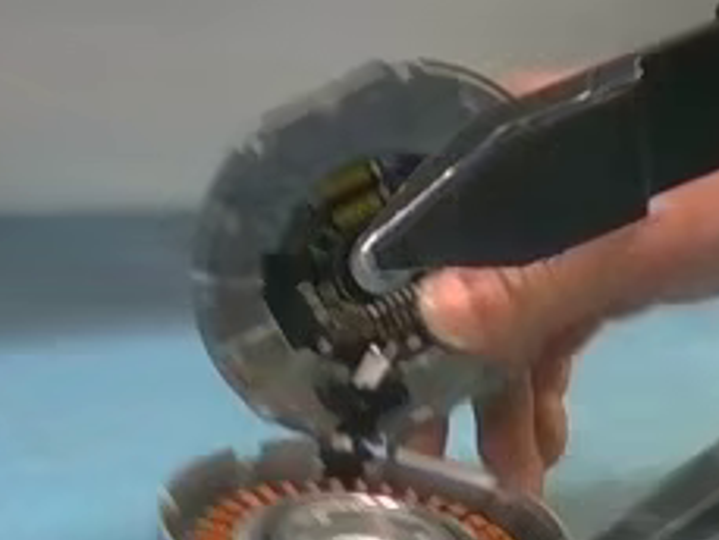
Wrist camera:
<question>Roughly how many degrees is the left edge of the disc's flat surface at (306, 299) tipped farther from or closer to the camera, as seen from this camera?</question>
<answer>11° farther</answer>
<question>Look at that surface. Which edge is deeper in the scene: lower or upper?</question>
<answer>lower</answer>
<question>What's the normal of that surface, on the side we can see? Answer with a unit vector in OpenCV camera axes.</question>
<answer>x=-0.15, y=0.37, z=-0.92</answer>
